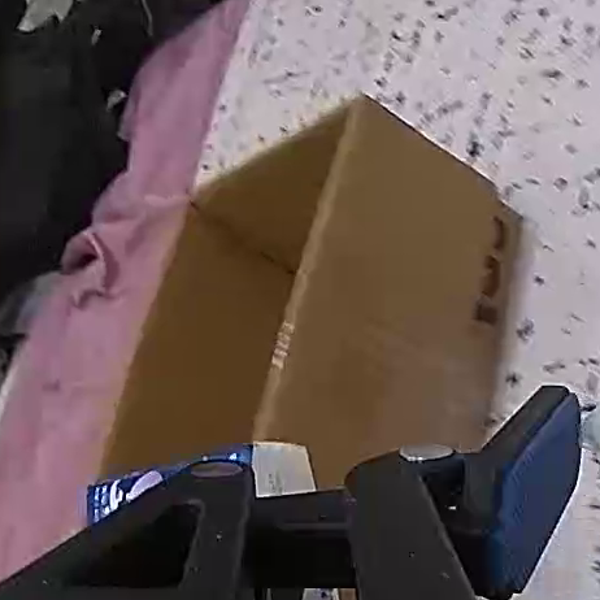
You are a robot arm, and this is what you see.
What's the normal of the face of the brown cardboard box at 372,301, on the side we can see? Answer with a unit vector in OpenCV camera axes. x=0.53, y=-0.24, z=-0.82
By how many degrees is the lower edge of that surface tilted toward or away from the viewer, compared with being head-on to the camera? Toward by 17°
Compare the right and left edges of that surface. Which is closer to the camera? Left
